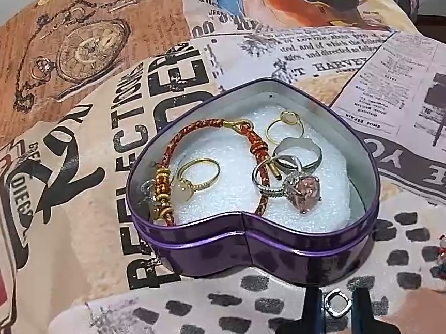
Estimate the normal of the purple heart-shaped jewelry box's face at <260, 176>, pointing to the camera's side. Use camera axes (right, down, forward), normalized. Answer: (-0.15, -0.72, -0.68)
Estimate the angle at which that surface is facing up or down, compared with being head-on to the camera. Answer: up by 44°
